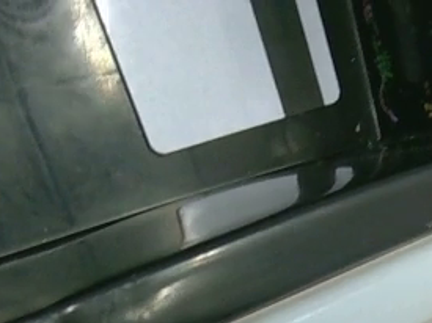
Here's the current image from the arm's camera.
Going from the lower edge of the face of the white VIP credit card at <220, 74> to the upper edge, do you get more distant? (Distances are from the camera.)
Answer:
Yes.
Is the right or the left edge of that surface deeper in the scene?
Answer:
Right.
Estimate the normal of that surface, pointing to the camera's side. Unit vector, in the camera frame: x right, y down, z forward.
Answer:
x=0.38, y=-0.12, z=-0.92
